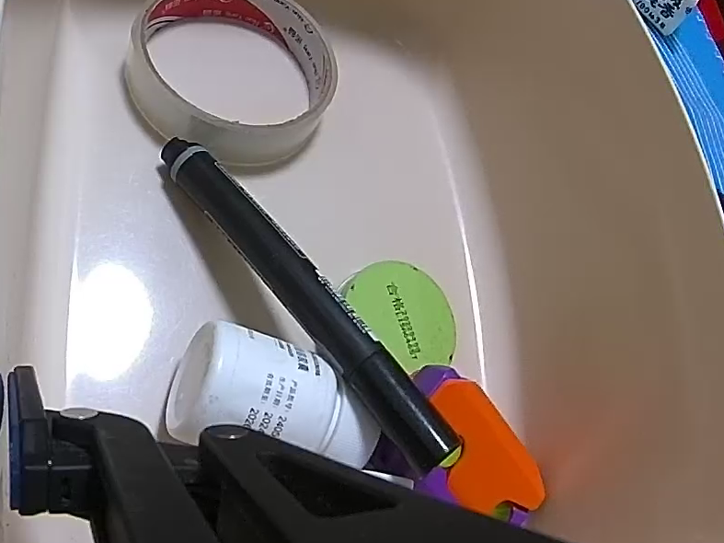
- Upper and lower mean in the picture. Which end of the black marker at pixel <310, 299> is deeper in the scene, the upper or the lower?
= the upper end
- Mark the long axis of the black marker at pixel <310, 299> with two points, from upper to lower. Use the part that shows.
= <168, 141> and <441, 462>
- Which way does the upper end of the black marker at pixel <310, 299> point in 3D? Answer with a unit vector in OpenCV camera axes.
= x=-0.66, y=-0.69, z=0.30
